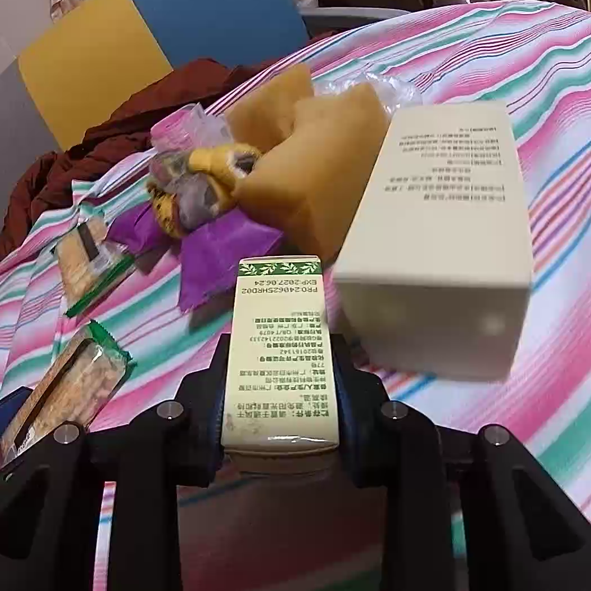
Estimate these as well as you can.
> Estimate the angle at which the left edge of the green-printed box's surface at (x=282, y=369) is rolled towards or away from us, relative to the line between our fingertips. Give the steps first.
Normal (right, down, forward): [-0.01, -0.66, -0.75]
Line between the fingertips: [1.00, 0.00, 0.05]
Result: away by 2°
